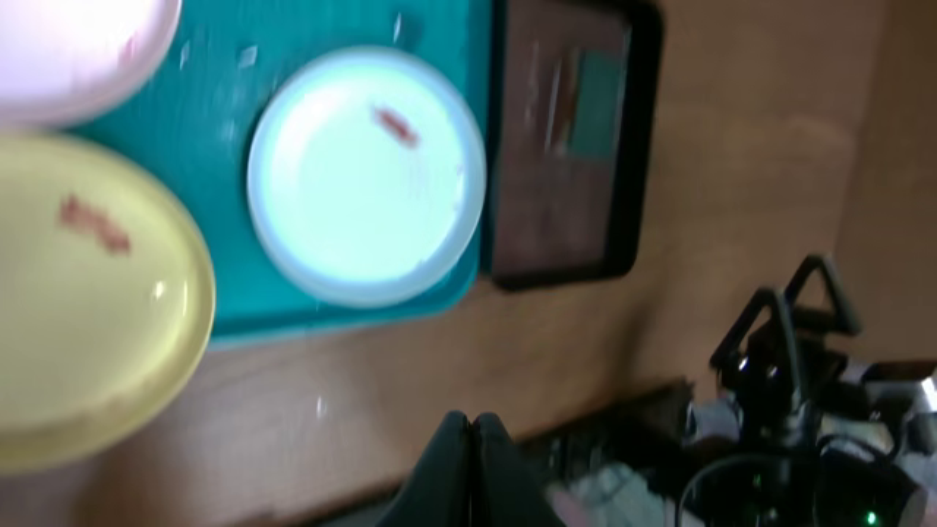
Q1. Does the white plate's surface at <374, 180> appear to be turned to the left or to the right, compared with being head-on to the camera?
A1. Right.

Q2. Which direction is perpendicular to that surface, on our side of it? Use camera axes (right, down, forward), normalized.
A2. x=0.52, y=0.22, z=-0.83

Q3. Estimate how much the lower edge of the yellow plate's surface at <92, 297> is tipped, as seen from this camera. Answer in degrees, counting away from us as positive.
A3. 13

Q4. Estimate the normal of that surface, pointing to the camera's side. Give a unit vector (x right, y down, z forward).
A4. x=0.51, y=0.16, z=-0.85

